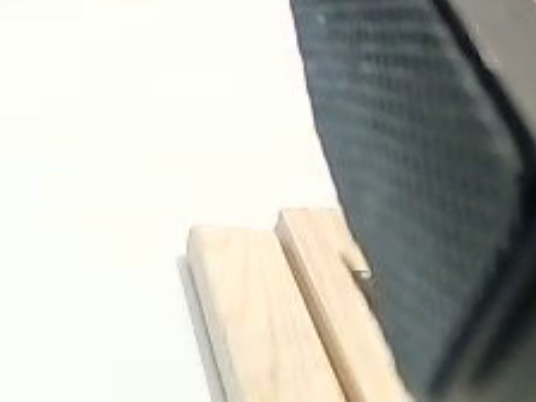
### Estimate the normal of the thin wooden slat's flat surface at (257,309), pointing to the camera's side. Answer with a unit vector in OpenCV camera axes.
[0.16, -0.72, -0.68]

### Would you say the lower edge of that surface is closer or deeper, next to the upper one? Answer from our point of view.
Closer.

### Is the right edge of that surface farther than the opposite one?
Yes.

